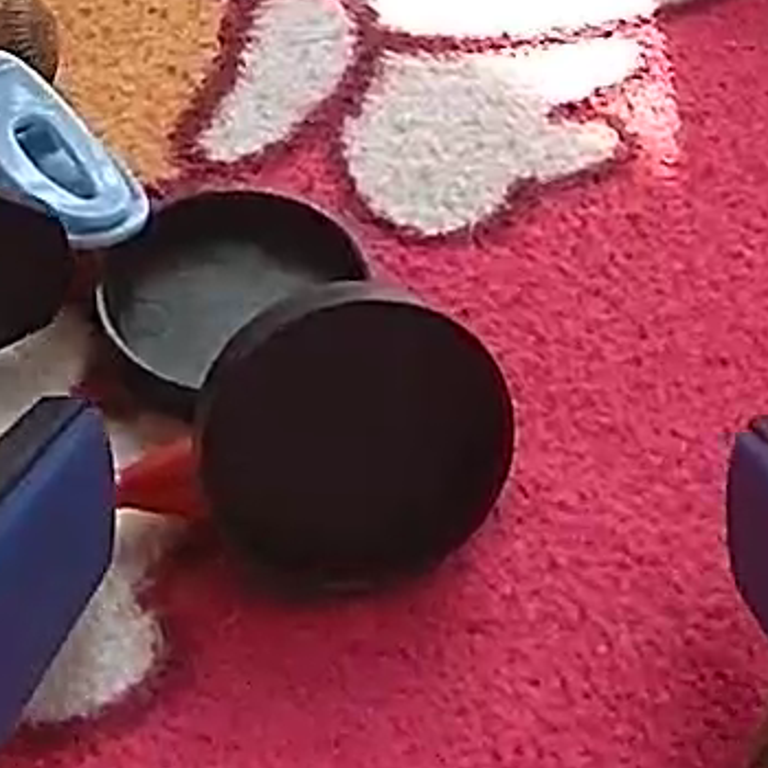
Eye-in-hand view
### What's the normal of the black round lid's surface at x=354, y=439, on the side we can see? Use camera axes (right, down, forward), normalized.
[0.22, 0.44, -0.87]

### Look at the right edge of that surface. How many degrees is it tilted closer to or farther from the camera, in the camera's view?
farther from the camera by 13°

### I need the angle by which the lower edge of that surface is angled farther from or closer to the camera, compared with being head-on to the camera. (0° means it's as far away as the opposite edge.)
farther from the camera by 29°

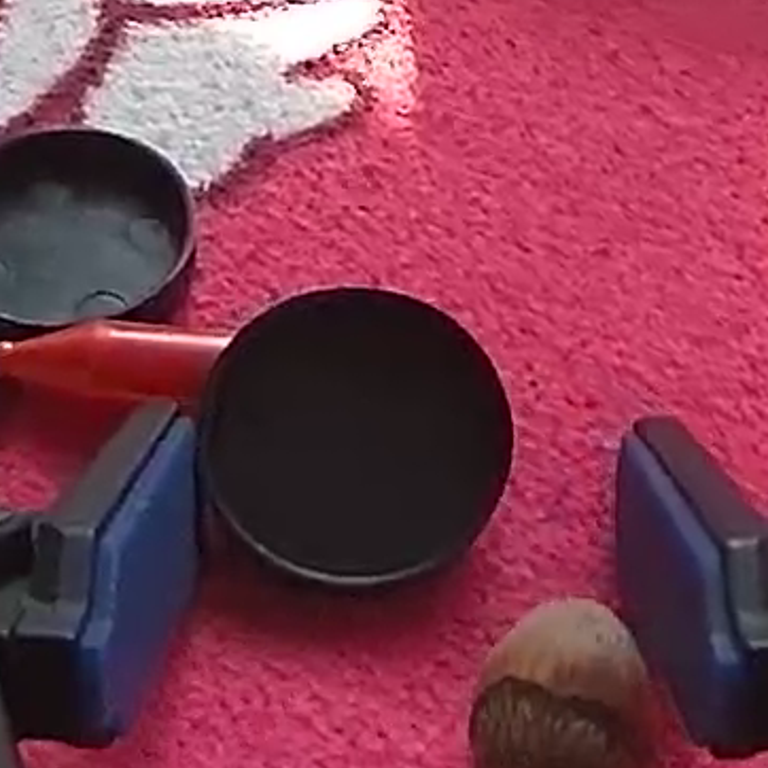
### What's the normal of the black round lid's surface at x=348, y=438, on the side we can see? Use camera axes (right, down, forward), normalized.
[0.03, -0.05, -1.00]

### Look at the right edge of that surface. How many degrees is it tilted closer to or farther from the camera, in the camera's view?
0°

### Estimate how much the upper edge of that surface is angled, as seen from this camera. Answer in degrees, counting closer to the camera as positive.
-1

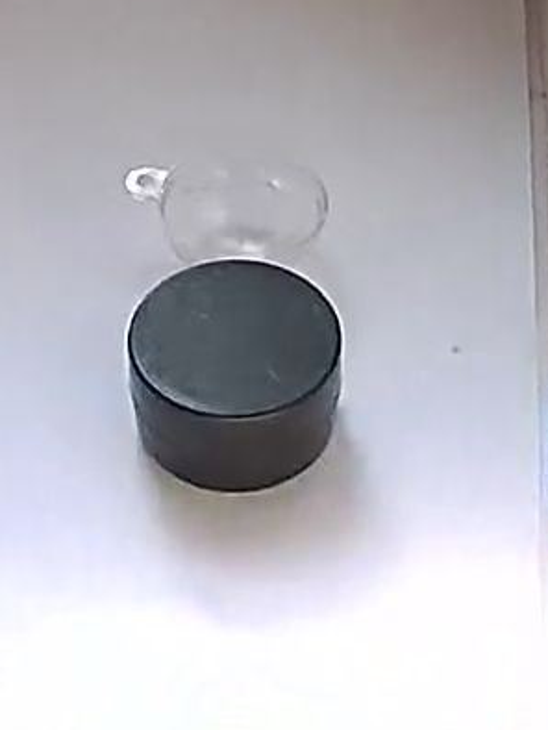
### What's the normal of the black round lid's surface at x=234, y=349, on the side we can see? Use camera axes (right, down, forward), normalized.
[0.02, -0.60, -0.80]

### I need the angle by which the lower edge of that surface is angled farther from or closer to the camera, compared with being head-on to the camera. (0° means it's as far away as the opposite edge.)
closer to the camera by 38°

